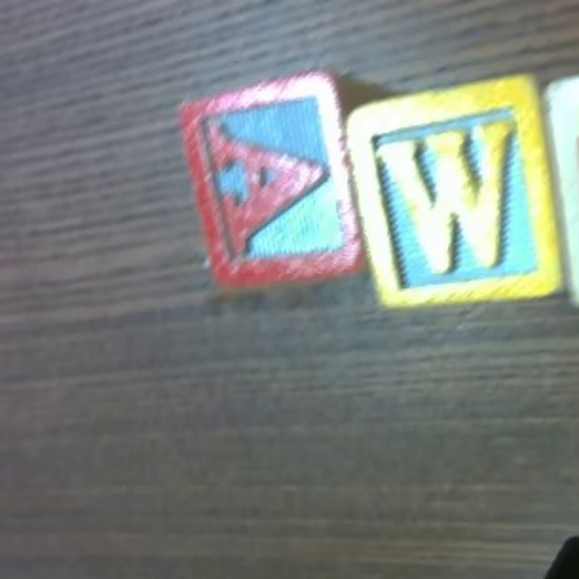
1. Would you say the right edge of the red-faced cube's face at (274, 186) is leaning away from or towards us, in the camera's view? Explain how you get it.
Normal (right, down, forward): (-0.66, 0.15, -0.74)
Result: towards
